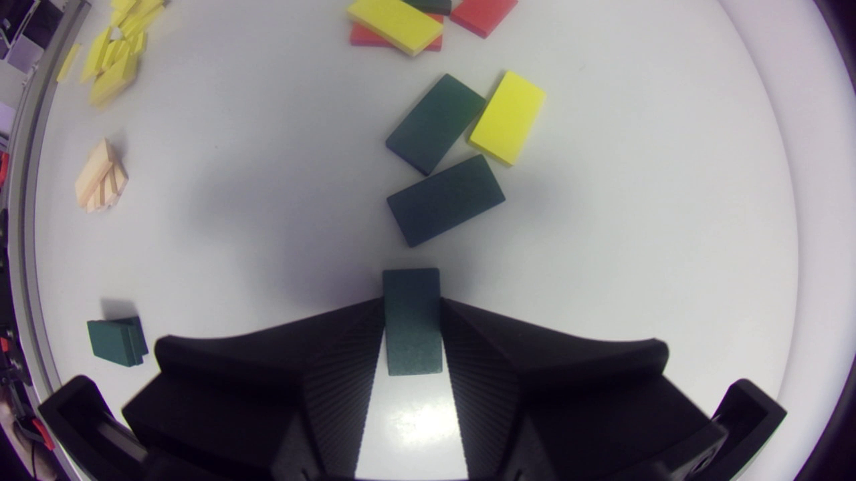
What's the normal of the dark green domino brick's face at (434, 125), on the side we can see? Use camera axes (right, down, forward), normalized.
x=0.07, y=-0.03, z=-1.00
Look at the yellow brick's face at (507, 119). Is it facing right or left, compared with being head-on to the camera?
right
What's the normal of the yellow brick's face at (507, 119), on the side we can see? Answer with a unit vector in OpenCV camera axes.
x=0.10, y=-0.02, z=-1.00
